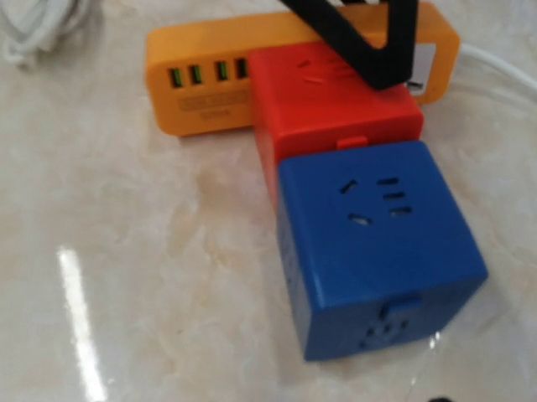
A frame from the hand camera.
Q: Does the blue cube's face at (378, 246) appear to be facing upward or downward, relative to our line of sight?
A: up
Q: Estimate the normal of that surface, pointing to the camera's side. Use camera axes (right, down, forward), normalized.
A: [-0.04, -0.59, -0.81]
